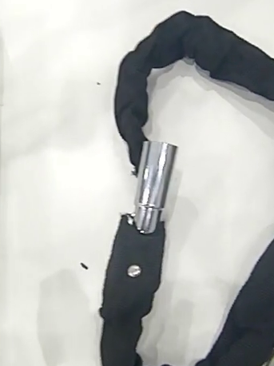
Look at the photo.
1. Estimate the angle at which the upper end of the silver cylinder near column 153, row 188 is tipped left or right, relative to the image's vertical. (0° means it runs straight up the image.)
11 degrees right
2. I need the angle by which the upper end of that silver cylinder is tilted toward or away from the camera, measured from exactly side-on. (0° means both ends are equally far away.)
4 degrees away from the camera
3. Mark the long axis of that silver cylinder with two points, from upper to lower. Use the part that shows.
column 161, row 142 and column 144, row 234
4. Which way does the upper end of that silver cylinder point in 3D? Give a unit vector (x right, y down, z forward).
[0.18, -0.98, 0.08]
